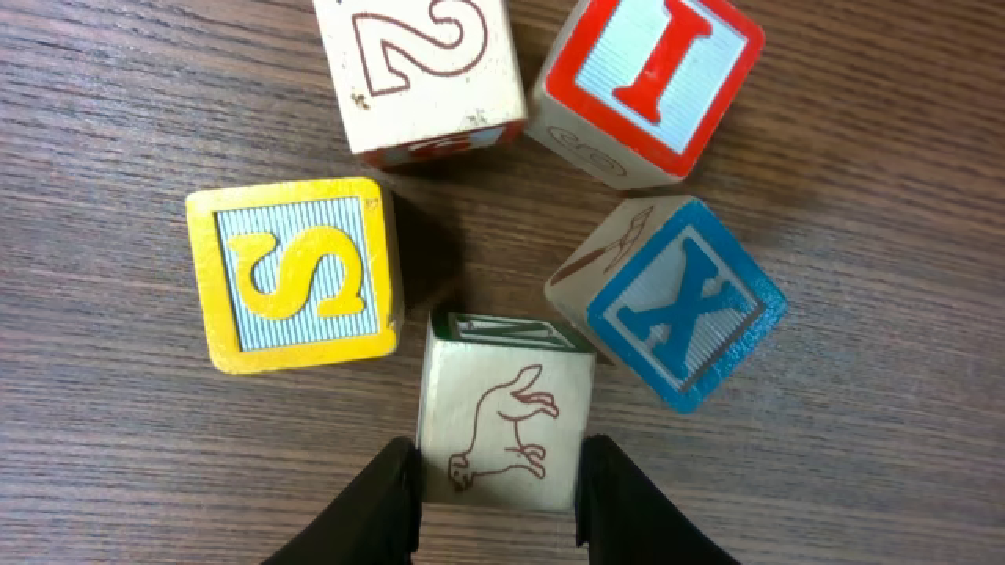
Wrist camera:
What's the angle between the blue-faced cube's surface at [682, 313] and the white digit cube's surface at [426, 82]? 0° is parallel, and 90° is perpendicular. 1 deg
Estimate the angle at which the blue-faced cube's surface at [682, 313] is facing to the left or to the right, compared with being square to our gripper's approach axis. To the right by 9 deg
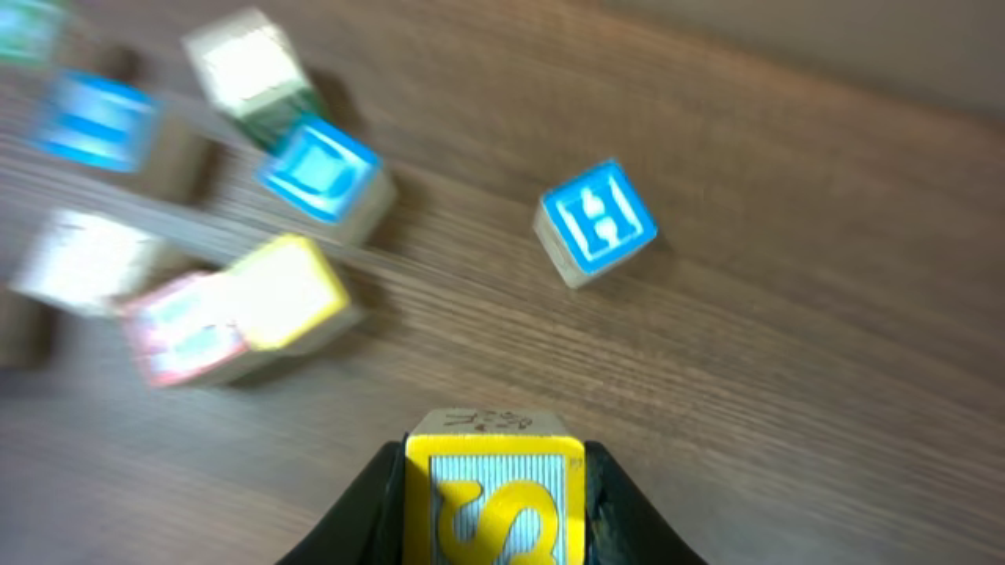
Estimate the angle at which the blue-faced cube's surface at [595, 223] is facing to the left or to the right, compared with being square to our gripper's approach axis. To the right by 1 deg
